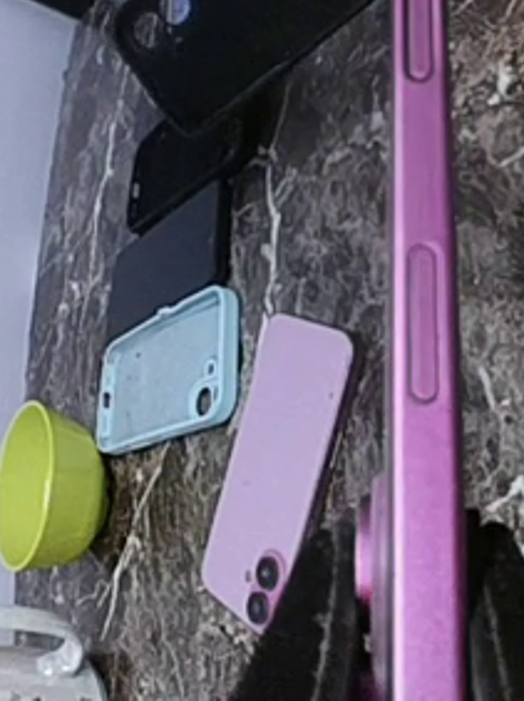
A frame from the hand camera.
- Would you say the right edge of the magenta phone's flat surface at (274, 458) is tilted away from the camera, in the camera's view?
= No.
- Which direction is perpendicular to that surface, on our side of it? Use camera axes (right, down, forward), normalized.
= (-0.81, -0.20, -0.55)
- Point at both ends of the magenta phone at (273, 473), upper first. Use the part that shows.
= (313, 323) and (232, 623)
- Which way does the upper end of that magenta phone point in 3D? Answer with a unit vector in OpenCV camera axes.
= (0.27, -0.96, -0.04)
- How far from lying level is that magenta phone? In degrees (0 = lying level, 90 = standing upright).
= 1 deg.
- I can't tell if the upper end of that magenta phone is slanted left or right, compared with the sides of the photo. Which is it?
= Right.
